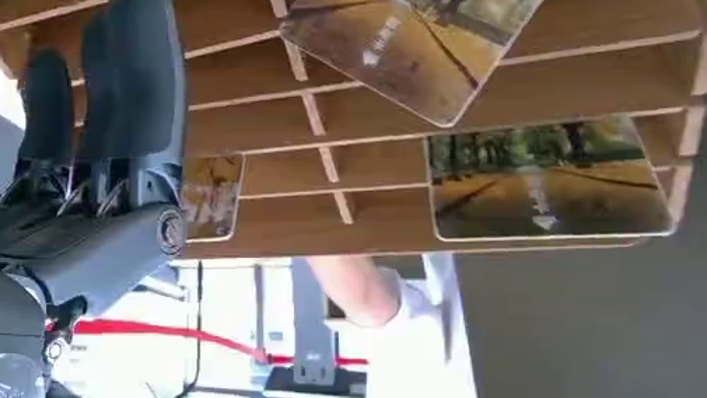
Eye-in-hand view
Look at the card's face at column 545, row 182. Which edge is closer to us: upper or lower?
Lower

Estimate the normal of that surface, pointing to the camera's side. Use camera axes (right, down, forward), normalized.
x=-0.12, y=-0.55, z=-0.83

